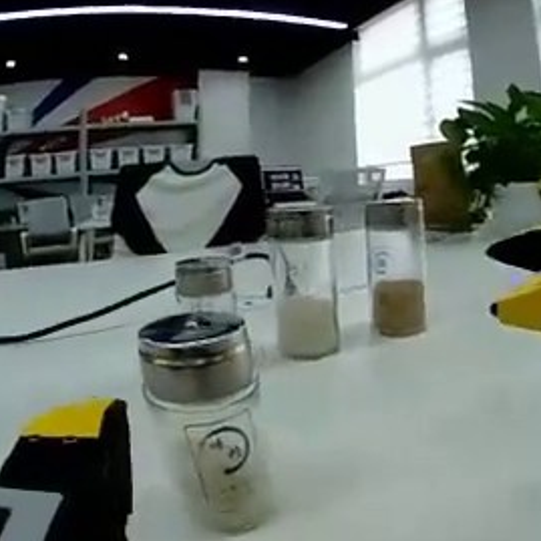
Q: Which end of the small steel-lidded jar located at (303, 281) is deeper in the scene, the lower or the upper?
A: The lower end
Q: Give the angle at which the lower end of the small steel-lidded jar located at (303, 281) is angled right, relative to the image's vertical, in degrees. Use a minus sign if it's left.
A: 6
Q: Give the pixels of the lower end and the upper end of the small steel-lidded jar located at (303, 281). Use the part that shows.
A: (312, 357) and (296, 204)
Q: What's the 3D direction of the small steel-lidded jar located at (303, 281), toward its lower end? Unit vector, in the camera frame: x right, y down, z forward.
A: x=0.10, y=0.98, z=0.19
